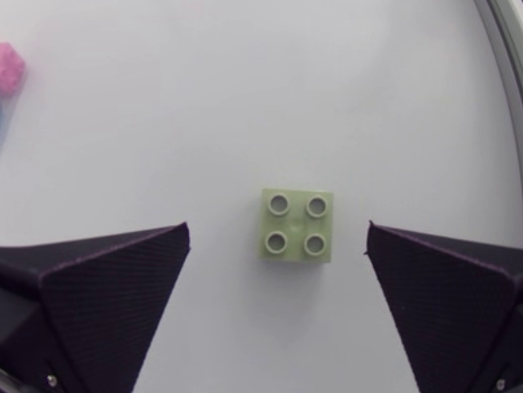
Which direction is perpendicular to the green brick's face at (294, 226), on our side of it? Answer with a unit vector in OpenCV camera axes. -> (-0.04, -0.12, -0.99)
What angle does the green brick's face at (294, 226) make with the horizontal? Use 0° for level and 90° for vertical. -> 2°
